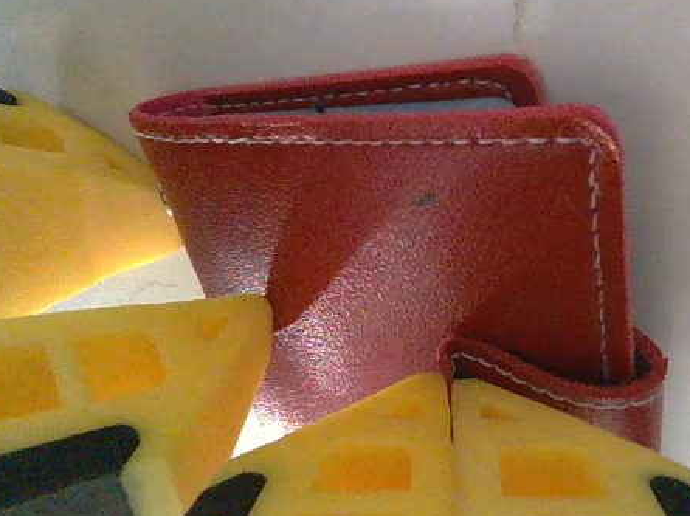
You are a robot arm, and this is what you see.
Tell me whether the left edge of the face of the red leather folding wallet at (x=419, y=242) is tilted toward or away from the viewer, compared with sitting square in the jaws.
Away from the viewer
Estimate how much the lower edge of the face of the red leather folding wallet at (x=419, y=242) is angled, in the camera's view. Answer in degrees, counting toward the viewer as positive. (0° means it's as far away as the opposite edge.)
-35
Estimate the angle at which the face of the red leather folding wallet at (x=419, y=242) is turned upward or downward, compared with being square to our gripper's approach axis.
3° downward
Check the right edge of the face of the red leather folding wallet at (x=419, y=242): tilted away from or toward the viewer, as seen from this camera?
Toward the viewer
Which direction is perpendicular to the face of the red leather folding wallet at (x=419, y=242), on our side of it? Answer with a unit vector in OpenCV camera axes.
[-0.49, 0.54, -0.68]
